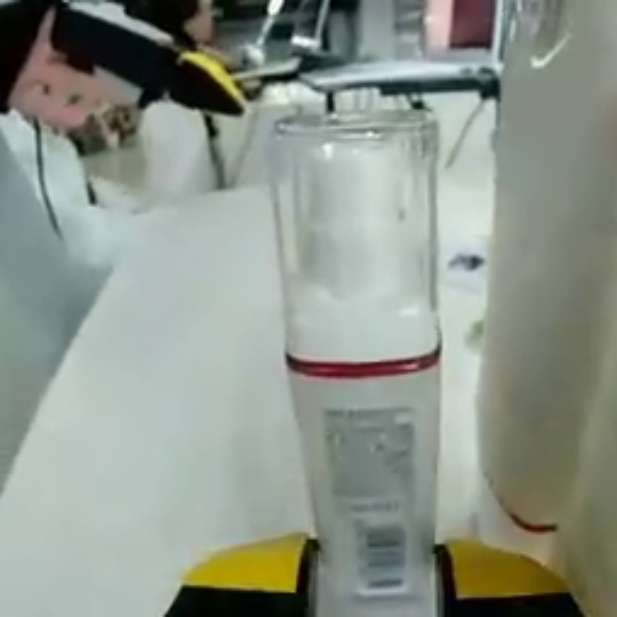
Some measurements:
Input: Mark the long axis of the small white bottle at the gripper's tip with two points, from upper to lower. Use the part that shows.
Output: (x=352, y=113) and (x=376, y=597)
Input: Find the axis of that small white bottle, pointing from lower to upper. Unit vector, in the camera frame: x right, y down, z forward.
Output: x=-0.08, y=-0.94, z=-0.34
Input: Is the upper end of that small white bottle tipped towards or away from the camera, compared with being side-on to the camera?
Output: Towards
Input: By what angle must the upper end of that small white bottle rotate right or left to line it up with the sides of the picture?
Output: Turn it 3° right
